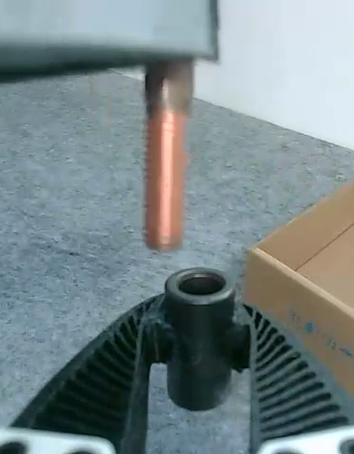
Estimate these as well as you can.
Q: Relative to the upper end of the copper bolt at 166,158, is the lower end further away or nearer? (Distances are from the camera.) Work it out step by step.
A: Ends: lower 162,250; upper 169,59
Axis, upper to lower (right, down, forward): x=-0.03, y=0.99, z=-0.13
Result: nearer
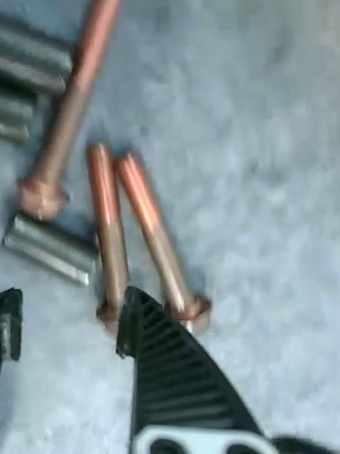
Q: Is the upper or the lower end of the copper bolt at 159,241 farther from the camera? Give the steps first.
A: Ends: lower 197,333; upper 124,154
Axis, upper to lower (right, down, forward): x=0.32, y=0.85, z=0.42
Result: the lower end
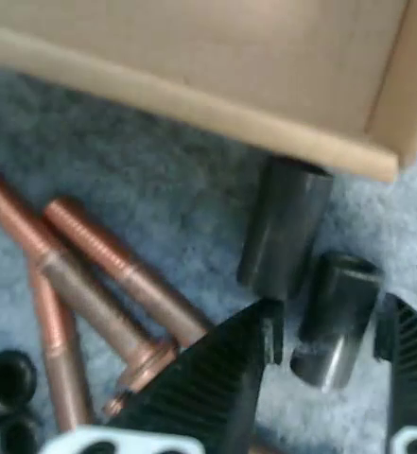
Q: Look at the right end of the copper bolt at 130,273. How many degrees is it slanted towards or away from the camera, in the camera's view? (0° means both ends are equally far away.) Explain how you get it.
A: Ends: right 201,338; left 52,201
Axis, left to right (right, down, forward): x=0.71, y=0.70, z=-0.08
Result: 7 deg towards the camera
